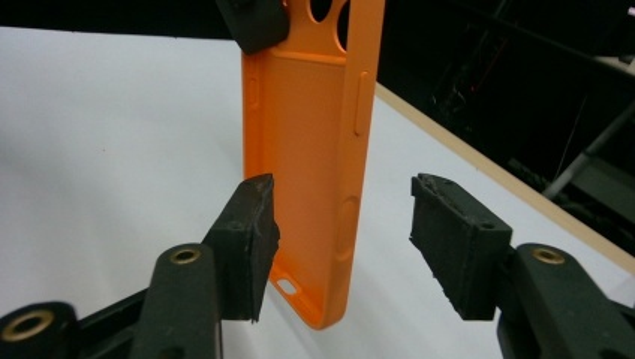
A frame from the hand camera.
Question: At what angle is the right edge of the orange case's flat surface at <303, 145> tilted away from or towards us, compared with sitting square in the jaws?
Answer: 50 degrees towards us

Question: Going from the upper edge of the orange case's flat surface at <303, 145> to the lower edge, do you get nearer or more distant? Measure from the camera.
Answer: more distant

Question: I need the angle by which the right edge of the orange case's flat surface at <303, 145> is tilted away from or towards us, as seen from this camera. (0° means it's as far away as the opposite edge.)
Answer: 53 degrees towards us

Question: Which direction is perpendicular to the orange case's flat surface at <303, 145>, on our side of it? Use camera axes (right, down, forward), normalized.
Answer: [-0.76, 0.18, -0.62]

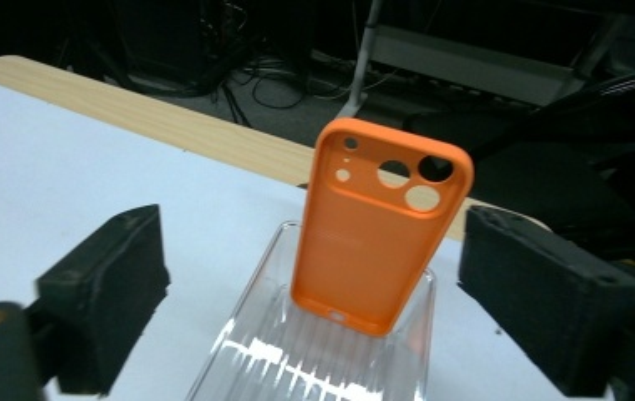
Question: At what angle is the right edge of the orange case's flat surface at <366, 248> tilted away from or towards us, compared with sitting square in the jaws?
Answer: 21 degrees towards us

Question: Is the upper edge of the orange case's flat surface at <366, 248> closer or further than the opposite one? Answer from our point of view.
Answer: closer

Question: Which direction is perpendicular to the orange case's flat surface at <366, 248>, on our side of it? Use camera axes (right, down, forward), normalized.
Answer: [-0.27, 0.59, -0.76]

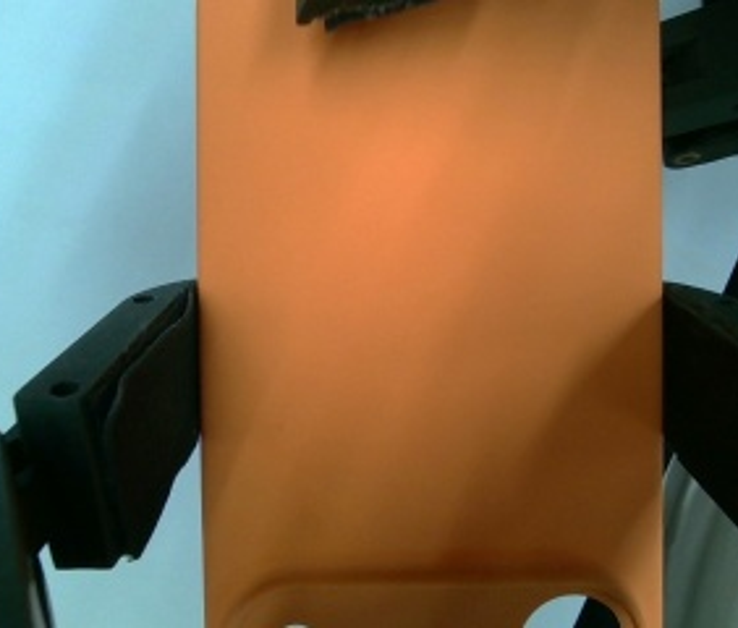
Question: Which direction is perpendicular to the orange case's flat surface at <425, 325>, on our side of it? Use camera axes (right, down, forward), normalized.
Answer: [0.00, 0.02, -1.00]

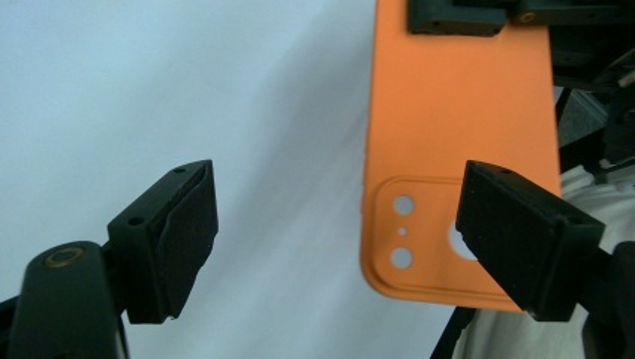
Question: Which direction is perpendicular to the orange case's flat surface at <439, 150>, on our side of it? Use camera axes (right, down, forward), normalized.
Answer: [-0.06, -0.24, -0.97]

